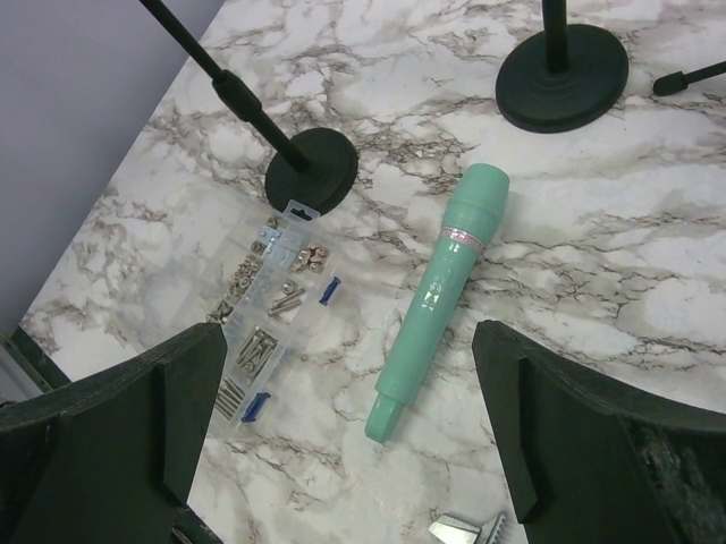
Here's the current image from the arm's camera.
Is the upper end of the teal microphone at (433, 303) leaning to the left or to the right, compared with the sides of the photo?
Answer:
right
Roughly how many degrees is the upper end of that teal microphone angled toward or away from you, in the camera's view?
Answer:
away by 5°
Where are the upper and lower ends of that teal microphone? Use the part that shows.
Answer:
(493, 166) and (373, 439)
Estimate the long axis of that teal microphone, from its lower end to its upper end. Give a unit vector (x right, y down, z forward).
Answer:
x=0.41, y=-0.91, z=0.09
